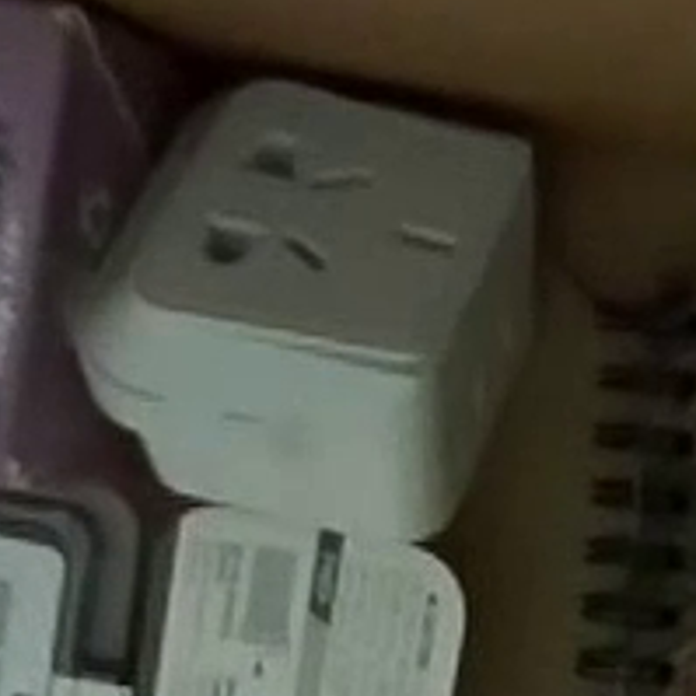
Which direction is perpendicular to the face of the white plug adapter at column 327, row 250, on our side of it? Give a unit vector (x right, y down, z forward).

x=-0.03, y=-0.67, z=-0.74

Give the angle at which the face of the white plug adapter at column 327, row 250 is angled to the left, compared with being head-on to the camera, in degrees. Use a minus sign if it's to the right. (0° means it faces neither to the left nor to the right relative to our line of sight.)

2

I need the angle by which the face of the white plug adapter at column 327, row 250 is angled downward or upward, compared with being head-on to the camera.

up by 44°

